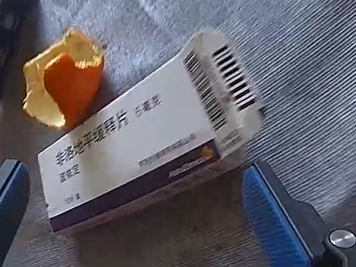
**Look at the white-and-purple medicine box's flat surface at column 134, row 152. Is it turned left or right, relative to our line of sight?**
Left.

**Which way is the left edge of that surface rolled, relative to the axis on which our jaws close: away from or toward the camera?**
Away.

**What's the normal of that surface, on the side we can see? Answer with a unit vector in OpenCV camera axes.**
[-0.54, -0.06, -0.84]

